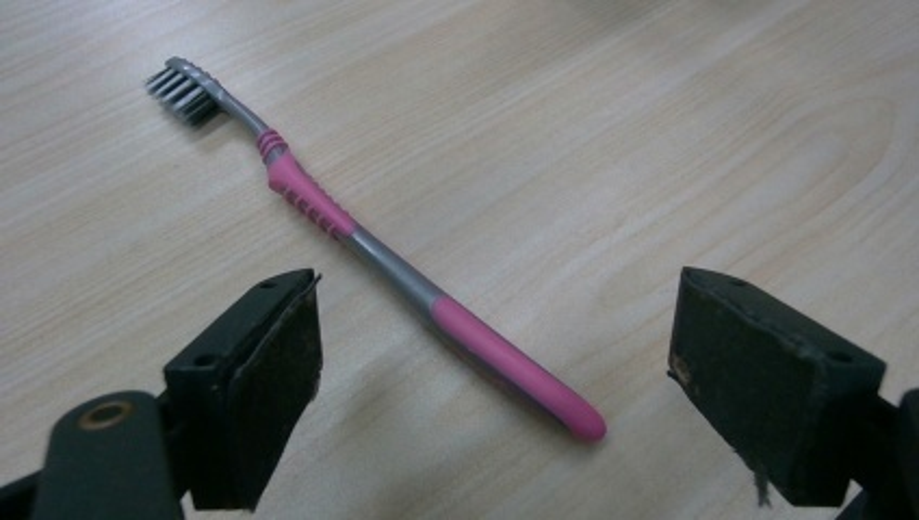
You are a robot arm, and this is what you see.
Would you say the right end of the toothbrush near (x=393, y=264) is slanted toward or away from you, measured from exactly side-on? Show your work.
Ends: right (x=597, y=444); left (x=165, y=63)
Axis, left to right (right, down, forward): x=0.73, y=0.60, z=-0.34
Result: toward
